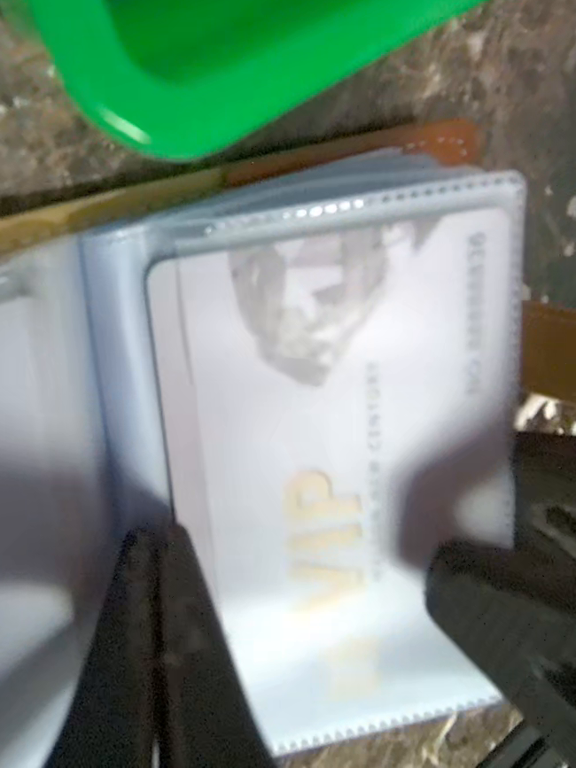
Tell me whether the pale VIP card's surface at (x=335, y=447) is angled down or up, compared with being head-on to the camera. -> down
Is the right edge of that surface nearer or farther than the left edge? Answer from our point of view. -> farther
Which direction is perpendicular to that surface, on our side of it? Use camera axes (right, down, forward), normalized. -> x=0.33, y=0.44, z=-0.84
